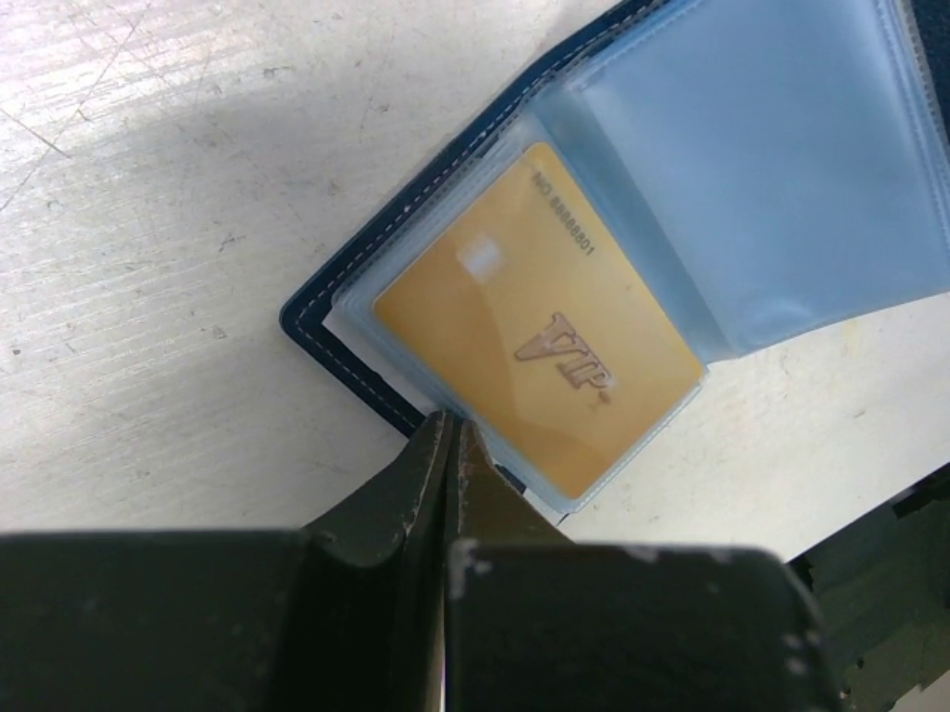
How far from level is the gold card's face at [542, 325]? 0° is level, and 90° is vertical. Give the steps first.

Normal (right, down, forward): [0.34, 0.33, -0.88]
Up: [0.39, 0.30, -0.87]
Result: 3 degrees

